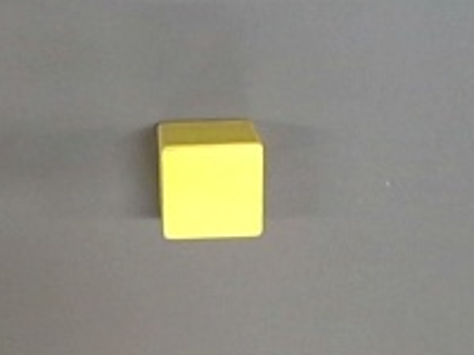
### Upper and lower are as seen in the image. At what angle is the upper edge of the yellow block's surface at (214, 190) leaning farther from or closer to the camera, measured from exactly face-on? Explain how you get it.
Normal (right, down, forward): x=0.10, y=0.30, z=-0.95
Result: closer to the camera by 18°

